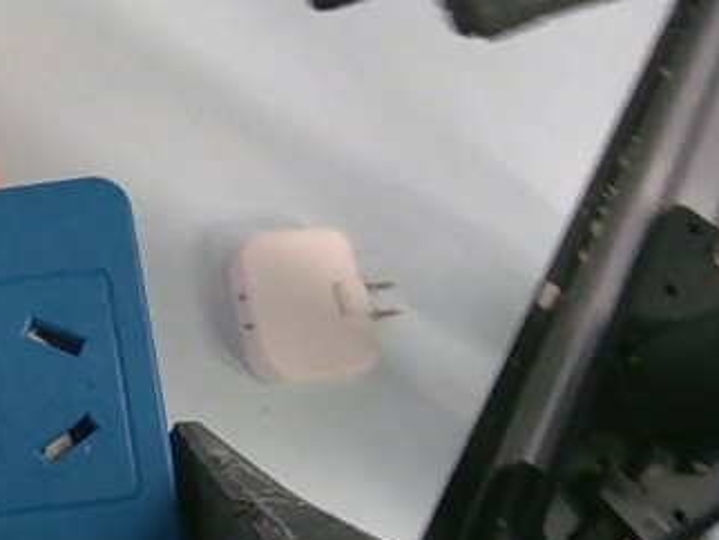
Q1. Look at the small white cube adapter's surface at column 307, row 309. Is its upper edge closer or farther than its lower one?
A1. Farther

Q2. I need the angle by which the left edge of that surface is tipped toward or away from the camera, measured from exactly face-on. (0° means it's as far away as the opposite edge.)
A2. 30° toward

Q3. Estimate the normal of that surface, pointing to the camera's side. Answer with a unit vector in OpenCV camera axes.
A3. x=0.52, y=-0.33, z=-0.79

